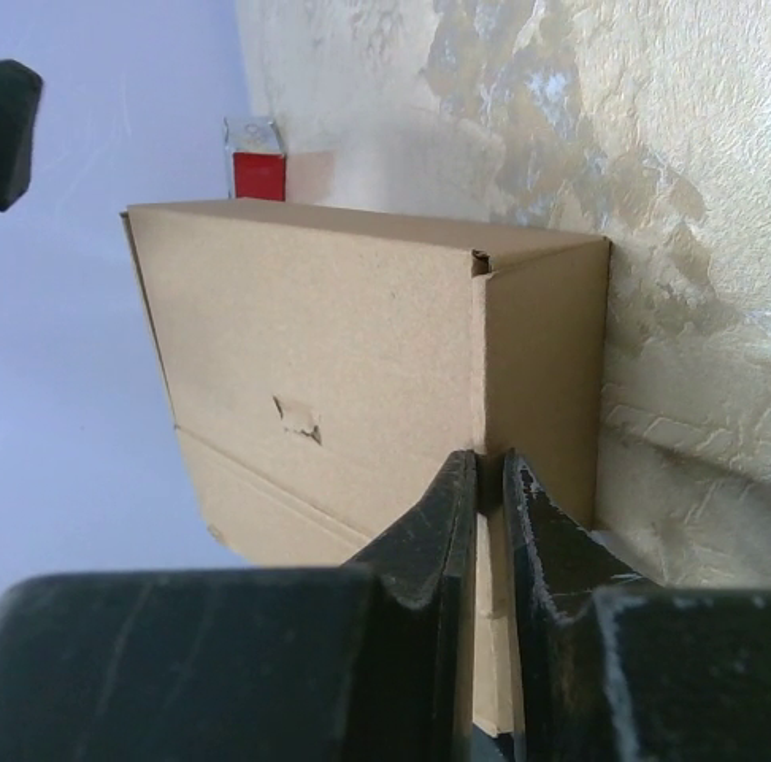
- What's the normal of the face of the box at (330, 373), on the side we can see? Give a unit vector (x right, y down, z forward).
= [-0.76, 0.29, -0.58]
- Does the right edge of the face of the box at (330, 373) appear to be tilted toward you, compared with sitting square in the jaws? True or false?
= true
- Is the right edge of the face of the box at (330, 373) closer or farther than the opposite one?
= closer
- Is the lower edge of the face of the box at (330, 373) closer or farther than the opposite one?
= farther
